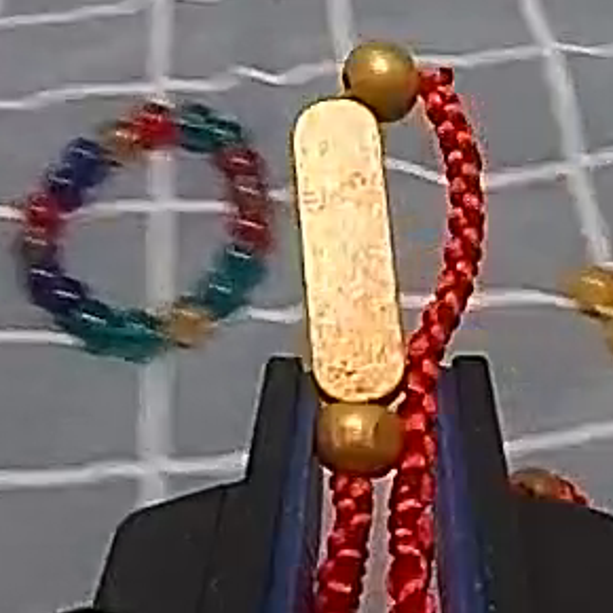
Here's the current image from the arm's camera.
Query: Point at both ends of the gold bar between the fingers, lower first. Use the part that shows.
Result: (368, 401) and (326, 98)
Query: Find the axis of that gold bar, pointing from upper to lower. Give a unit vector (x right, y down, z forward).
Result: x=0.11, y=0.91, z=-0.39
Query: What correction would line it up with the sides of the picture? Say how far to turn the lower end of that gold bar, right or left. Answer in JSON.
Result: {"turn": "left", "degrees": 8}
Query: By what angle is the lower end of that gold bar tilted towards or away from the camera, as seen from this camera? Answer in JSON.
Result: {"direction": "towards", "degrees": 26}
